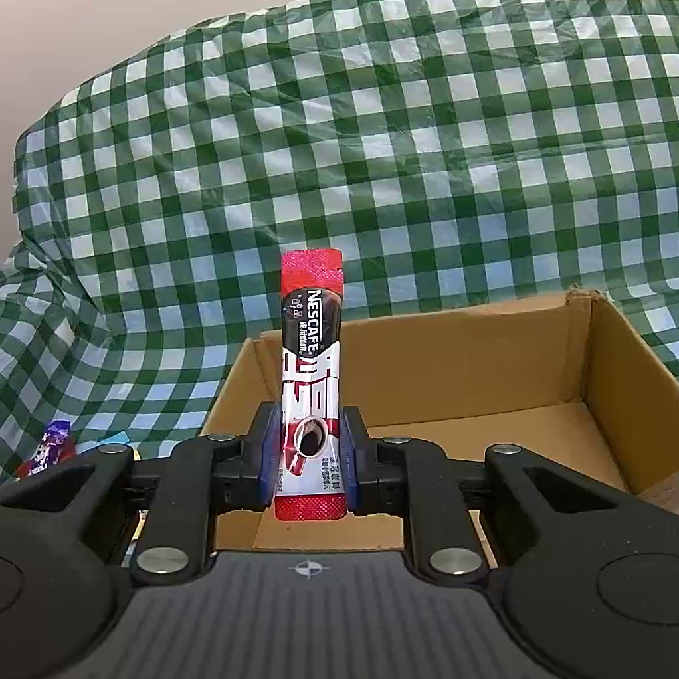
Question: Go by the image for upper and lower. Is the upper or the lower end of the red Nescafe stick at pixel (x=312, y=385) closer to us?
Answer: the lower end

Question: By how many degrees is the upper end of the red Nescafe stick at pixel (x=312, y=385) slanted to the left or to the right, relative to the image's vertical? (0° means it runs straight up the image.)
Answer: 1 deg to the right

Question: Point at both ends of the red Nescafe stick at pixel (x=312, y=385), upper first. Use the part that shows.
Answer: (x=313, y=249) and (x=310, y=521)

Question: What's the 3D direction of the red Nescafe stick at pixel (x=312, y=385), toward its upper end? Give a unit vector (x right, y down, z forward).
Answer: x=-0.02, y=-0.82, z=0.58

